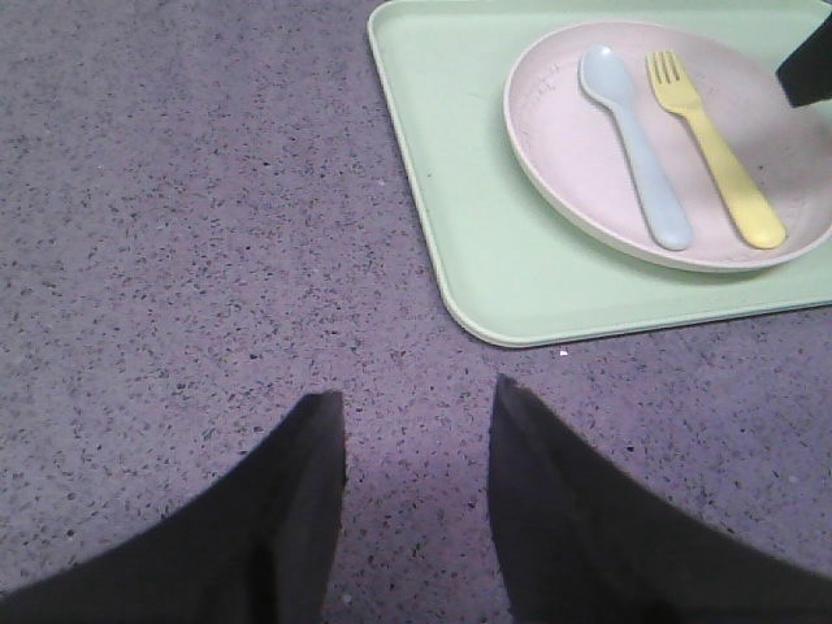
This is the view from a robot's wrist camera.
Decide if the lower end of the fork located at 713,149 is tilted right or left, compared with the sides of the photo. Right.
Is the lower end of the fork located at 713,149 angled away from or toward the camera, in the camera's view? Toward.
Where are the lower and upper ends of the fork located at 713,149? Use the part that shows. 773,247 and 653,52
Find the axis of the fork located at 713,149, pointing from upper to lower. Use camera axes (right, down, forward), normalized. (0.14, 0.82, -0.56)
